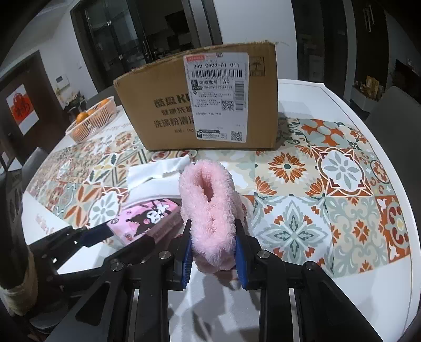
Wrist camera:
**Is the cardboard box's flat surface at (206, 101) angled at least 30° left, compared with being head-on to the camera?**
No

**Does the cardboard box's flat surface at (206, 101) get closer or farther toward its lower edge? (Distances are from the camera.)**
Farther

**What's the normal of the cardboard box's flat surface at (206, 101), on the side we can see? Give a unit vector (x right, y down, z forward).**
[-0.22, 0.73, -0.64]

